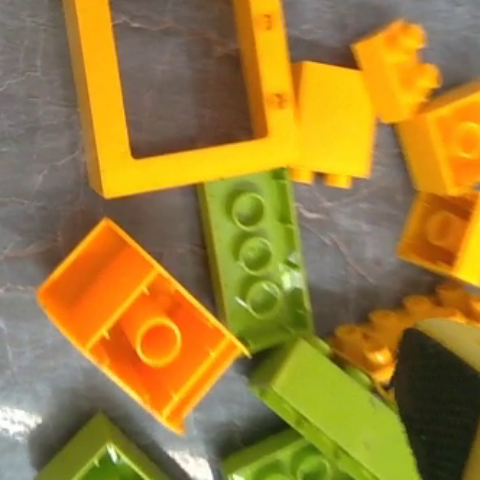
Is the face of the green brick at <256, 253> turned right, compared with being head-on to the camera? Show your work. Normal (right, down, forward): (0.40, 0.19, -0.90)
Result: yes
